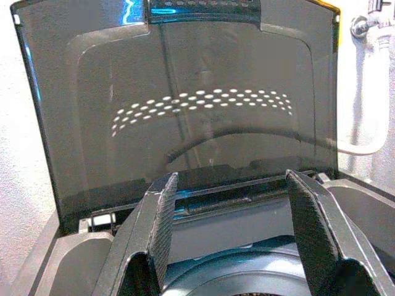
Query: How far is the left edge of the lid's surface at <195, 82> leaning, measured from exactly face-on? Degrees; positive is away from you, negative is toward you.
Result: -16
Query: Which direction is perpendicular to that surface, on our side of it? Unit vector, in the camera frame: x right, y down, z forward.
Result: x=0.28, y=0.26, z=-0.92
